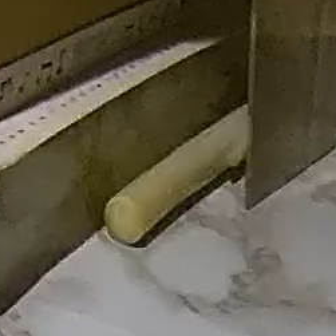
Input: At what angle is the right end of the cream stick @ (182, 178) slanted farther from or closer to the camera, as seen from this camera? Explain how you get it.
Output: Ends: right (256, 121); left (109, 239)
Axis, left to right (right, down, forward): x=0.49, y=-0.40, z=0.78
Result: Farther from the camera by 52 degrees.
